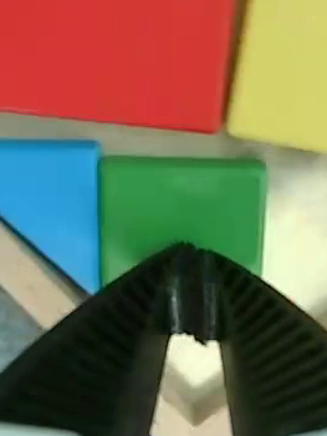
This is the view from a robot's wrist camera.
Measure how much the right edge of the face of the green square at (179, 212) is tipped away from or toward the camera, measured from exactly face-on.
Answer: 0 degrees.
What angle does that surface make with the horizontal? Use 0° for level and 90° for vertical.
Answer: 1 degree.
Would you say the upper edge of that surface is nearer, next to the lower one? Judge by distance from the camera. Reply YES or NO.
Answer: YES
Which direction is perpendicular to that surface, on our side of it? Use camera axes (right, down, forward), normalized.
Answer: (-0.03, 0.38, -0.93)
